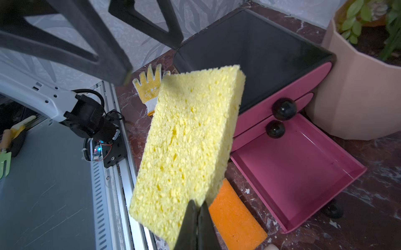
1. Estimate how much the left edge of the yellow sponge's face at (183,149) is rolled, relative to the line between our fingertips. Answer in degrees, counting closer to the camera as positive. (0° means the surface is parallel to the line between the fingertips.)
-34
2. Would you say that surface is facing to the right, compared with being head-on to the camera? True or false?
false
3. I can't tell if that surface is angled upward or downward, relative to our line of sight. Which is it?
up
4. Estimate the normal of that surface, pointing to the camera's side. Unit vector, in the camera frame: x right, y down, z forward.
(-0.54, -0.25, -0.81)
